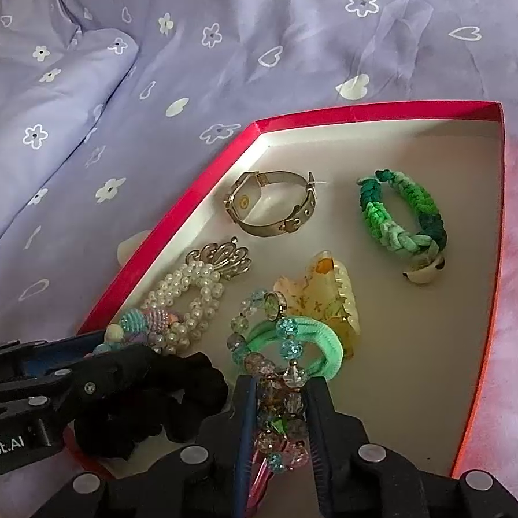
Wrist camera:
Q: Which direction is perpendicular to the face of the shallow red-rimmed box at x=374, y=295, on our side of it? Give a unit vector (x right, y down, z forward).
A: [-0.43, -0.66, -0.62]
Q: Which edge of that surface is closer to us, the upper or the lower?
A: lower
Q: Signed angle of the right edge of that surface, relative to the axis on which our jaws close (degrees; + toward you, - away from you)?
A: 24
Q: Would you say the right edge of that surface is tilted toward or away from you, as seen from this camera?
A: toward
